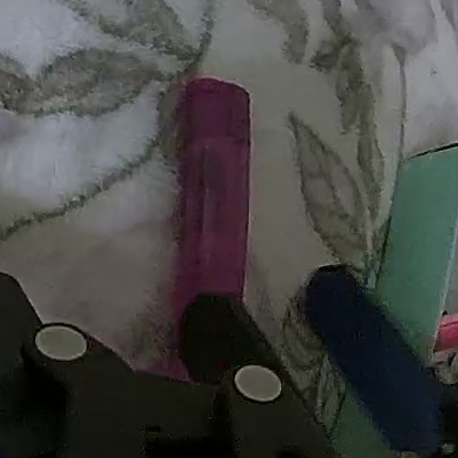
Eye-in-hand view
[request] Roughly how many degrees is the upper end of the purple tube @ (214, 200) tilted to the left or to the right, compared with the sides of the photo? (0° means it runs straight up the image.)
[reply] 3 deg right
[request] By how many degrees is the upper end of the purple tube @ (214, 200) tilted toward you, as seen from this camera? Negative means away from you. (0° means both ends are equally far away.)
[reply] -7
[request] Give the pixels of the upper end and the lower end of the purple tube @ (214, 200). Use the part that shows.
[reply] (215, 76) and (204, 322)
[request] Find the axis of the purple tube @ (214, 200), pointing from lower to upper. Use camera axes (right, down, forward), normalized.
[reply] [0.02, -1.00, 0.08]
